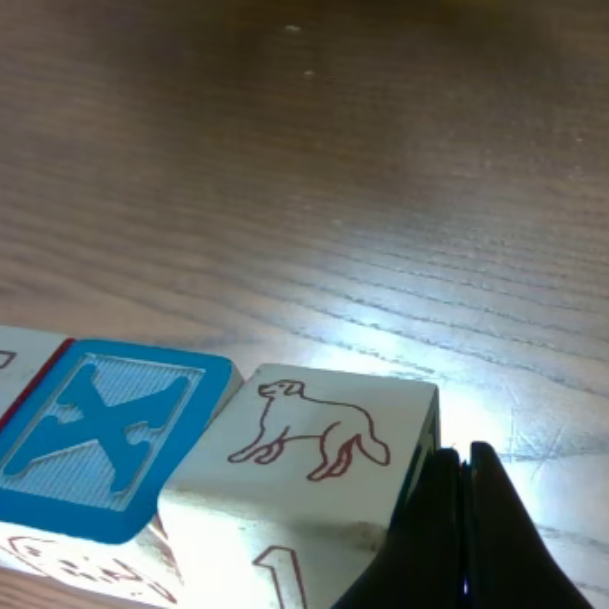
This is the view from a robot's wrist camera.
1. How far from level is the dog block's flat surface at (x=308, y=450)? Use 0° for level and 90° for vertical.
72 deg.
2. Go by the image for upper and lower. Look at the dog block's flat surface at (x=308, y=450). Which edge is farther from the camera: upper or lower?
Upper.
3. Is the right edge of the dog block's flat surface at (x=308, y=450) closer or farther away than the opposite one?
Closer.
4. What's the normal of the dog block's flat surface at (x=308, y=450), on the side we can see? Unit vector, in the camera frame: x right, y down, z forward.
(-0.10, -0.85, -0.52)
